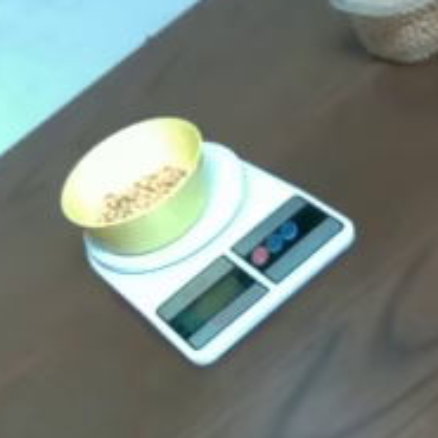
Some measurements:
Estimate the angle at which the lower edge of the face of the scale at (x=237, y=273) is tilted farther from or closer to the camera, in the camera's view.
closer by 41°

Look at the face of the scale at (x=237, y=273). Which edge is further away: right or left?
left

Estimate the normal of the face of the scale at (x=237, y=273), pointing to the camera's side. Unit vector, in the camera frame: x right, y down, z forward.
(-0.31, -0.67, -0.67)

